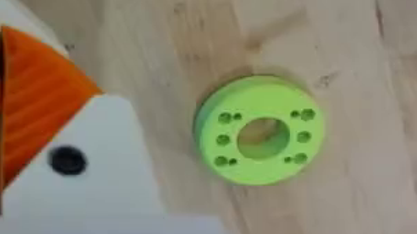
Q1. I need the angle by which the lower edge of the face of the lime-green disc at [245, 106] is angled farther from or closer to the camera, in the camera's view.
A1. 31° farther.

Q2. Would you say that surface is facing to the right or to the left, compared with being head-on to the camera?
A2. Right.

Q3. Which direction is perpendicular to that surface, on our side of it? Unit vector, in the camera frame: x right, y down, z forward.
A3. [0.31, 0.50, -0.81]

